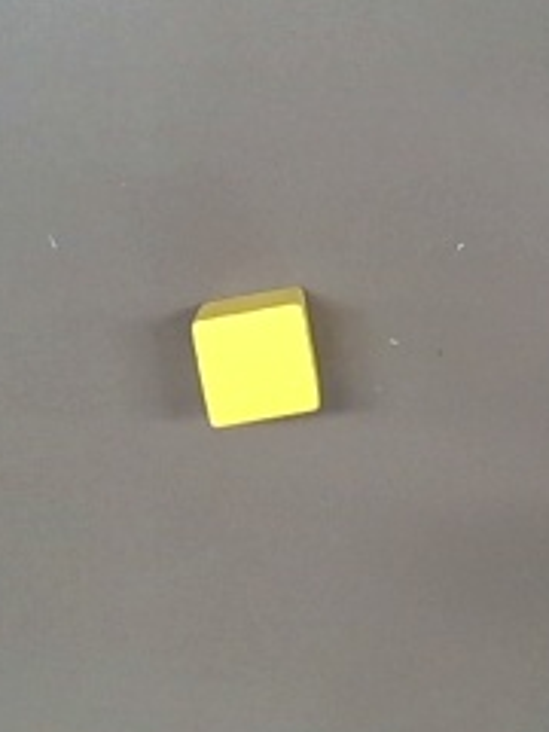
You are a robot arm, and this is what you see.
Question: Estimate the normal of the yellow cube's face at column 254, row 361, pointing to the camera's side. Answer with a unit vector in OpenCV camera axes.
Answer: [-0.04, 0.20, -0.98]

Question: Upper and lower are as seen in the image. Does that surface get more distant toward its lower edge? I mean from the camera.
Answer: Yes

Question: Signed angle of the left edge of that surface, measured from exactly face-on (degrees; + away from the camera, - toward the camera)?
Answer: 4

